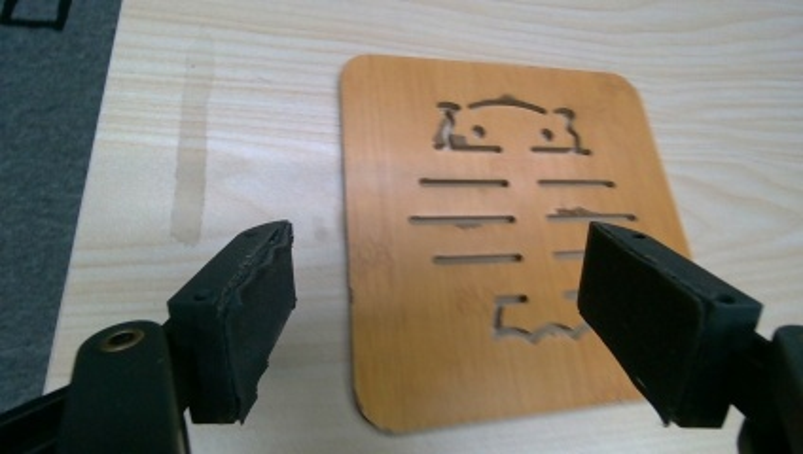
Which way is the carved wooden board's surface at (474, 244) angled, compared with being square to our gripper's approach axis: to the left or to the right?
to the right

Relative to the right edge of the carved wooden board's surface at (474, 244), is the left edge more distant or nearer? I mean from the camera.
nearer

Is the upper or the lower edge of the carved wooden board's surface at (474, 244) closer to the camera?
the lower edge

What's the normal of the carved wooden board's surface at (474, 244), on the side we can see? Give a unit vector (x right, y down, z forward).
[0.21, -0.32, -0.92]

